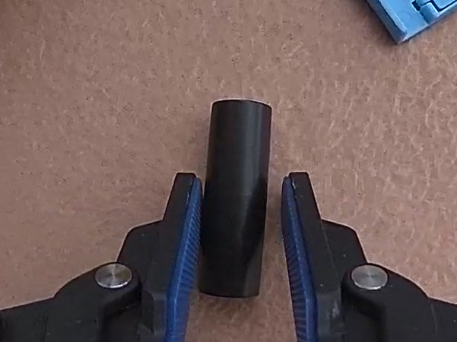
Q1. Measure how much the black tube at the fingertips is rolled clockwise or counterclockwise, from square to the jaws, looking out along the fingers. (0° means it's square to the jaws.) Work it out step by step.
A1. Ends: upper [243, 99]; lower [226, 297]
Axis, lower to upper (right, down, forward): x=0.09, y=-0.99, z=0.06
Fingers: x=0.02, y=-0.46, z=0.89
Result: 5° clockwise

